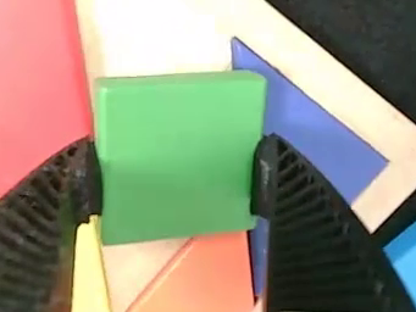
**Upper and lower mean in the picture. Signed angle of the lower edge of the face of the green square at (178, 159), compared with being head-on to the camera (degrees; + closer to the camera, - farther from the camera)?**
-23

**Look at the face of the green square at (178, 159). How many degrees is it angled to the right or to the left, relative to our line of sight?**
11° to the right

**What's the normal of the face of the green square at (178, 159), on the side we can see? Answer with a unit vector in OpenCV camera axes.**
x=0.22, y=0.38, z=-0.90

